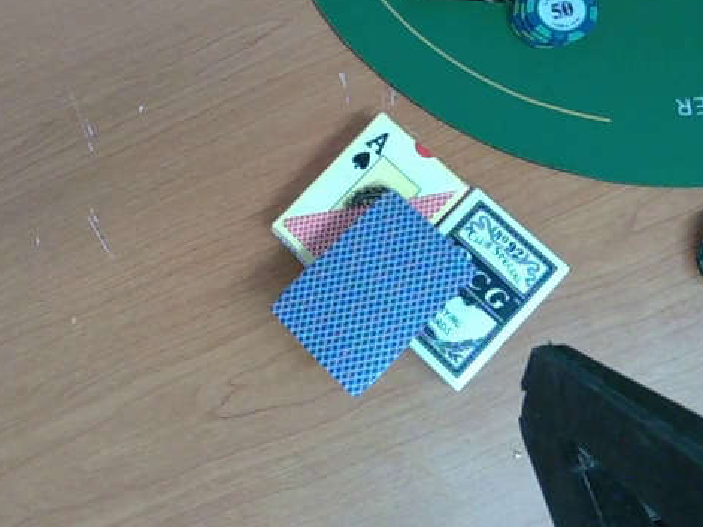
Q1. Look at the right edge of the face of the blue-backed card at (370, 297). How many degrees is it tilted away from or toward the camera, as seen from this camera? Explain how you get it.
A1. Normal (right, down, forward): x=0.08, y=-0.06, z=-0.99
Result: Away from the camera by 7°

